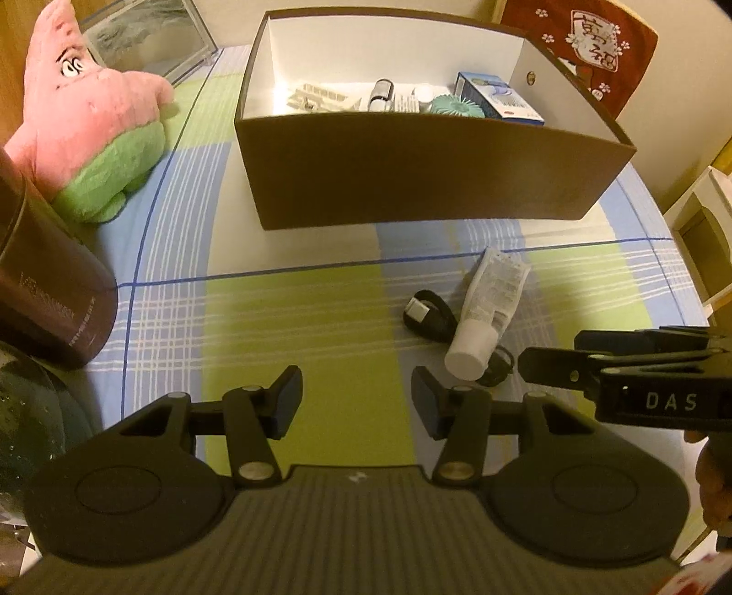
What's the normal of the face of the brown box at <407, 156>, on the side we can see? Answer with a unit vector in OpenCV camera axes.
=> x=0.13, y=0.92, z=-0.38
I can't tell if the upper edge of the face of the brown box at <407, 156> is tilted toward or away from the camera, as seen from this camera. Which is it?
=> Toward.
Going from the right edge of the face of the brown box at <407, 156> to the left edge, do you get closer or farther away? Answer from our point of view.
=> Closer.
